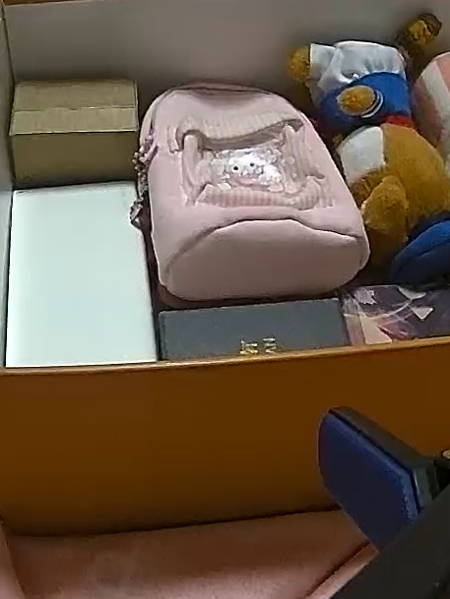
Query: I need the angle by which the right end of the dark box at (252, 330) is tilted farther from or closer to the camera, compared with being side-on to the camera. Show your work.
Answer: Ends: right (348, 323); left (156, 336)
Axis, left to right (right, down, forward): x=0.99, y=-0.06, z=0.12
Result: 9° farther.
